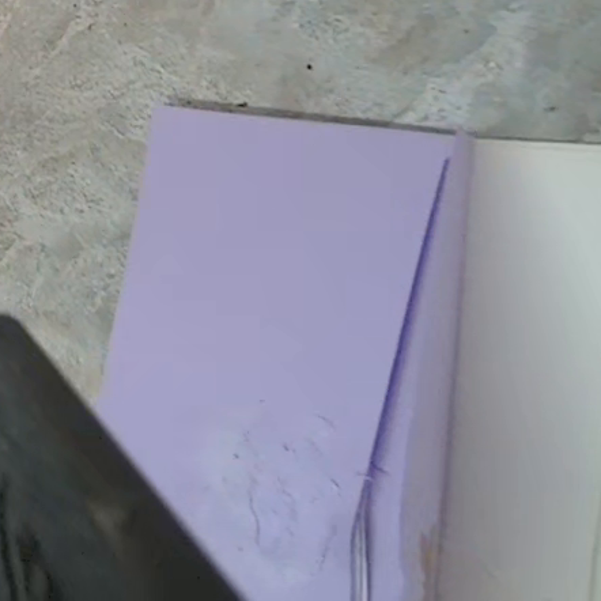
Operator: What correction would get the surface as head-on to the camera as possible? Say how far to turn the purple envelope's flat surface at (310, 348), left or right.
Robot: Turn it right by 34 degrees
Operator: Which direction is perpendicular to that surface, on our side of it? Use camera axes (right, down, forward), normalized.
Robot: (-0.55, -0.18, -0.81)
